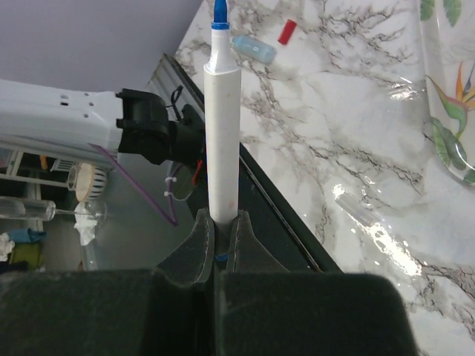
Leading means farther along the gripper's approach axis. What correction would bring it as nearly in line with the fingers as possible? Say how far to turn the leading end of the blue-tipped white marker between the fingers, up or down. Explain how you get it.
Ends: upper x=221, y=0; lower x=224, y=236
Axis, lower to upper (right, down, forward): x=0.02, y=-0.83, z=-0.56
Fingers: x=0.00, y=-0.76, z=0.65
Result: Turn it down by 75 degrees.

